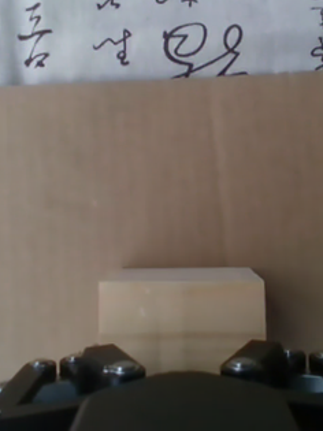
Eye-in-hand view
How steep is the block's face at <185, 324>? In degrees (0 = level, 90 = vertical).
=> 8°.
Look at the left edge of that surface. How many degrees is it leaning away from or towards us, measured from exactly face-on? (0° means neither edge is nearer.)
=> 3° away from us.
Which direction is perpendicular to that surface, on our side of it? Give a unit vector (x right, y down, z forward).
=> x=-0.09, y=-0.17, z=-0.98
